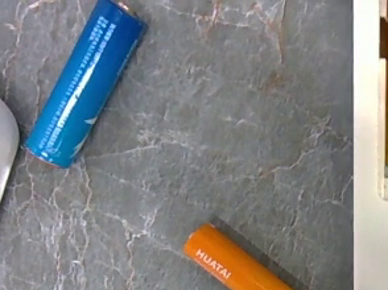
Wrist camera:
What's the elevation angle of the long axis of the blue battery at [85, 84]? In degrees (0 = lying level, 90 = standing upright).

0°.

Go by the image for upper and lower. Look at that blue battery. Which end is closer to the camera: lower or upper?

Upper.

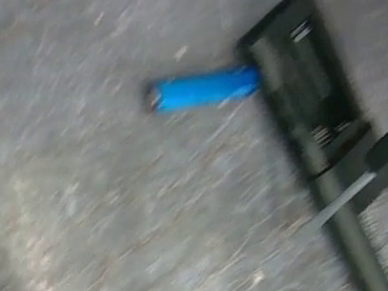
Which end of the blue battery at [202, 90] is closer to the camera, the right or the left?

Left.

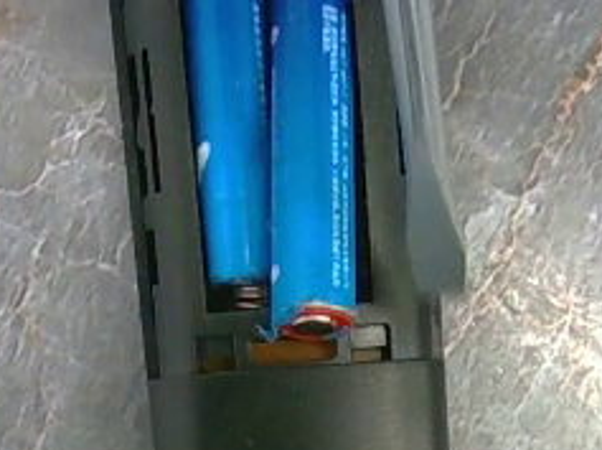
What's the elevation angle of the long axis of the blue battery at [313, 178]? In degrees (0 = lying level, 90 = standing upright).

9°.

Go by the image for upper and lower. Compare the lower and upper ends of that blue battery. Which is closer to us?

Lower.

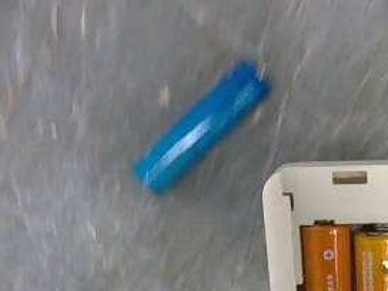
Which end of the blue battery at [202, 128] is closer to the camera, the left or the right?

Right.

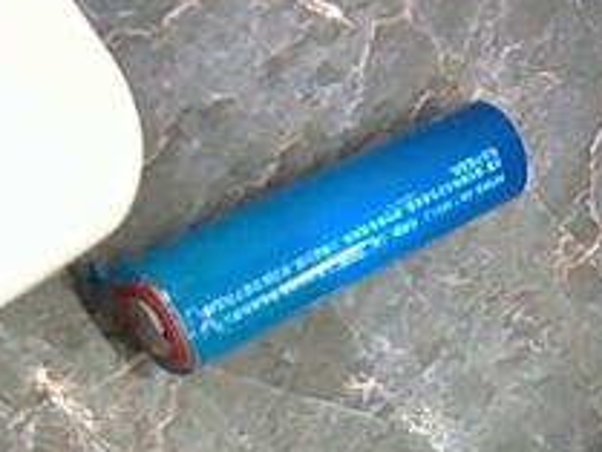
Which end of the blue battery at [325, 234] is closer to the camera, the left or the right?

Left.

